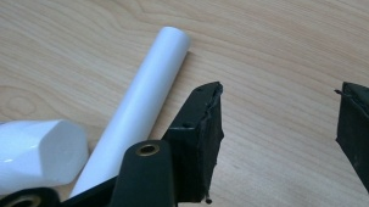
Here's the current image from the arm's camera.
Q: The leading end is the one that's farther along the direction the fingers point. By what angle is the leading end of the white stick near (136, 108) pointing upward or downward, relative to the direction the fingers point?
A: 41° up
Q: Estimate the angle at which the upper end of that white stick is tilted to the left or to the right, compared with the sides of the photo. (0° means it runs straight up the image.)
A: 29° right
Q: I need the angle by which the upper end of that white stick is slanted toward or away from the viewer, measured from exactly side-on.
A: 18° away
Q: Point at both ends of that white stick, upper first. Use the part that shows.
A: (180, 30) and (84, 201)
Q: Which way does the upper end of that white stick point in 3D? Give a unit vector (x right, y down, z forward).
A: (0.38, -0.85, 0.36)
